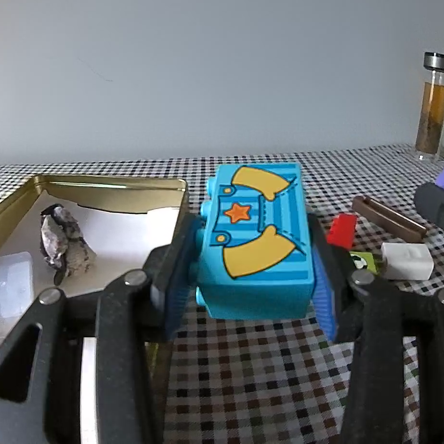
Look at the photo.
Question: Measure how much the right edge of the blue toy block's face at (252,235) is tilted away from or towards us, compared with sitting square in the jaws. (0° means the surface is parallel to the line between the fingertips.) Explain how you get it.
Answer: Normal (right, down, forward): x=-0.11, y=-0.64, z=-0.76
Line between the fingertips: x=1.00, y=0.01, z=-0.07
Result: towards us by 3°

